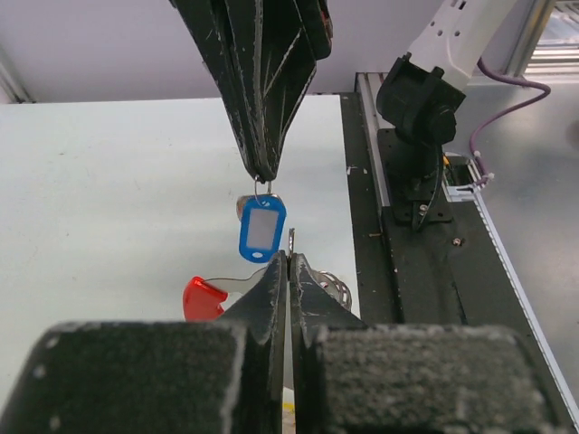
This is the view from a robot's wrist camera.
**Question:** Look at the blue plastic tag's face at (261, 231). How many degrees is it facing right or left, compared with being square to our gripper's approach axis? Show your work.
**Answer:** Normal (right, down, forward): [0.01, 0.36, -0.93]
Fingers: [0.00, -0.77, 0.64]
Result: 1° right

